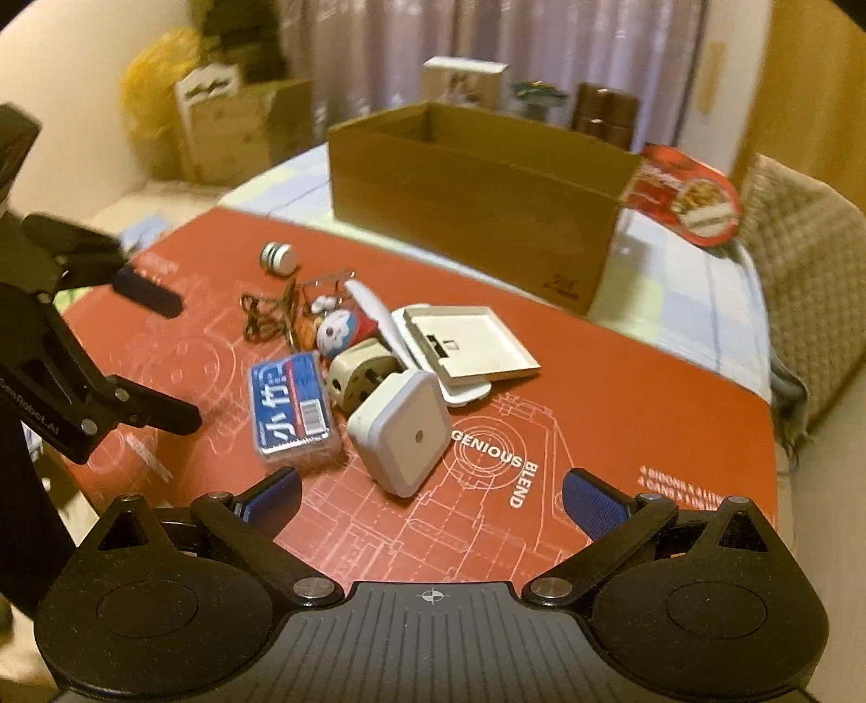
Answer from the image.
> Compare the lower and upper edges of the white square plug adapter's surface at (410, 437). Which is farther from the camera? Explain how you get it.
Normal (right, down, forward): [0.80, 0.12, -0.59]
Result: lower
